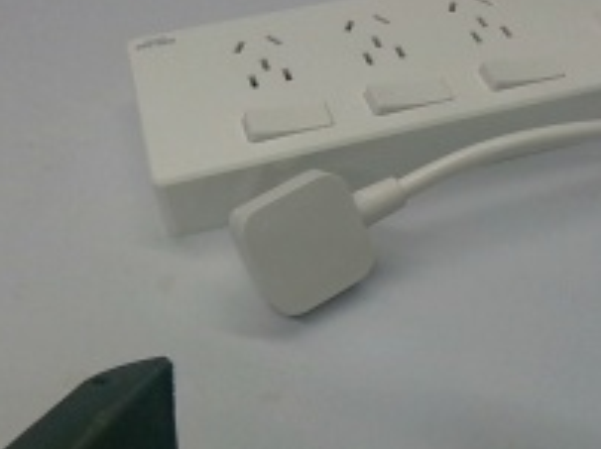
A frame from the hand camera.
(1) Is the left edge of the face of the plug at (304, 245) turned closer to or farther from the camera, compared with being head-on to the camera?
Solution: Closer
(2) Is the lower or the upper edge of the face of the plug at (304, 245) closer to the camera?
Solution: Upper
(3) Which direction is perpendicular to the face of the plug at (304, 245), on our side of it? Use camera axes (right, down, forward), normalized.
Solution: [0.32, 0.18, -0.93]
